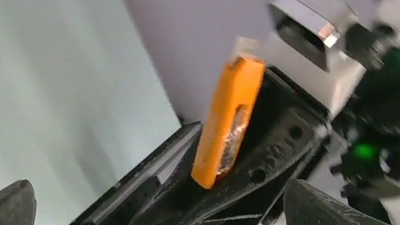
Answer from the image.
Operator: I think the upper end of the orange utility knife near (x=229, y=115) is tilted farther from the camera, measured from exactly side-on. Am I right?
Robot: No.
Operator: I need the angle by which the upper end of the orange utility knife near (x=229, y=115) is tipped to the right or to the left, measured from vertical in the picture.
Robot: To the right by 19°.
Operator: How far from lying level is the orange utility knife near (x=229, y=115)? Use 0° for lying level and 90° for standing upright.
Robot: 44°.
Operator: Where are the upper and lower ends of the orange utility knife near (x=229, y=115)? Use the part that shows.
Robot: (x=255, y=40) and (x=203, y=187)
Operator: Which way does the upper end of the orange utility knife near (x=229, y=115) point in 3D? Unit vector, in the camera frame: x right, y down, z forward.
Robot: (0.20, -0.72, -0.67)
